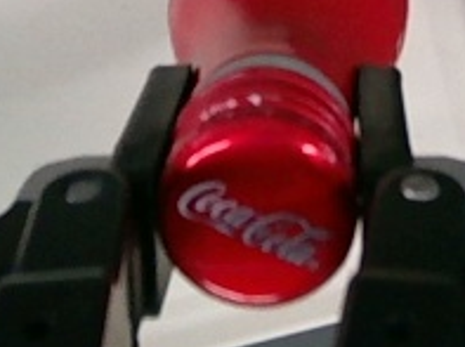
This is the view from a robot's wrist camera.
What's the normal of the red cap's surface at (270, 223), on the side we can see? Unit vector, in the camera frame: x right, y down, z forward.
(-0.07, 0.53, -0.84)

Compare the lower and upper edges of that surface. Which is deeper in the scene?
Lower.

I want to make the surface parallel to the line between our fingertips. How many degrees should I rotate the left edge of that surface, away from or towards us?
Turn it away from us by 1°.

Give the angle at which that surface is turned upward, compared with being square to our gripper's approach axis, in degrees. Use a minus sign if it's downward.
-3

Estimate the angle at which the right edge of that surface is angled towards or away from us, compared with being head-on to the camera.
Towards by 2°.

